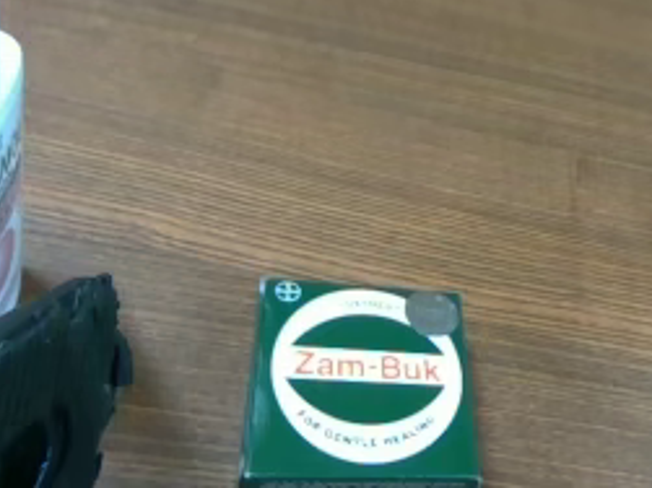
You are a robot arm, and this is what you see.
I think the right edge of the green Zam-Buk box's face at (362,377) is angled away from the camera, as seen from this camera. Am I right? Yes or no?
Yes.

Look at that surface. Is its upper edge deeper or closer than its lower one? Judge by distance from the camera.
Deeper.

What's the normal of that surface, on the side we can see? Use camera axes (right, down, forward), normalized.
x=0.17, y=-0.64, z=-0.75

